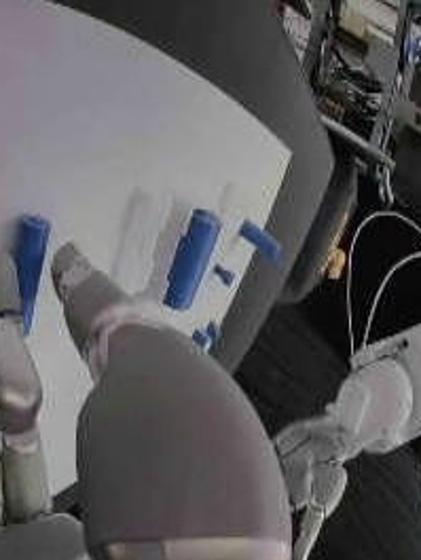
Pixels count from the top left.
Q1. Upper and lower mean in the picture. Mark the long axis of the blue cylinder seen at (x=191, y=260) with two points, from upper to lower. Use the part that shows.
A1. (x=210, y=211) and (x=171, y=308)

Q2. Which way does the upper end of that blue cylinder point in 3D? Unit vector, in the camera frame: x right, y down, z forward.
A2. x=0.47, y=-0.83, z=-0.31

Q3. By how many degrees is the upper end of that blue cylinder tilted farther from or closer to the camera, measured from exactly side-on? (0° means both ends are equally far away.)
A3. closer by 17°

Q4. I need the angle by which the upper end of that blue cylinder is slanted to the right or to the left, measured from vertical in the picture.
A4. right by 22°

